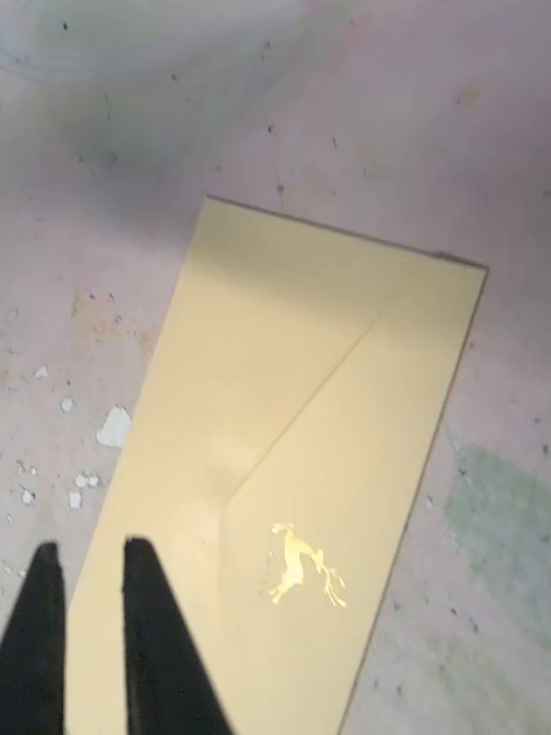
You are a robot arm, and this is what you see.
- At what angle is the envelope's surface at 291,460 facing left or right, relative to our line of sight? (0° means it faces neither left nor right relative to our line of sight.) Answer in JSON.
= {"direction": "left", "degrees": 20}
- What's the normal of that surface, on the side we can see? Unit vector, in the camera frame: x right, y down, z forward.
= [-0.36, -0.07, -0.93]
